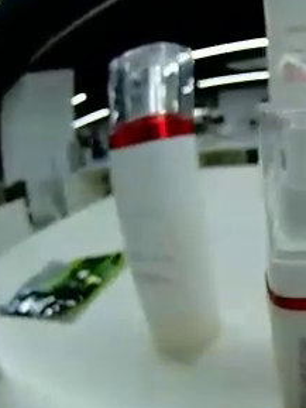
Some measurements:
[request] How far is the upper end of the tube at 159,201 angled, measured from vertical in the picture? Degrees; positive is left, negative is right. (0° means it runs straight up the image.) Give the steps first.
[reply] Ends: upper 153,44; lower 196,357
Result: 8
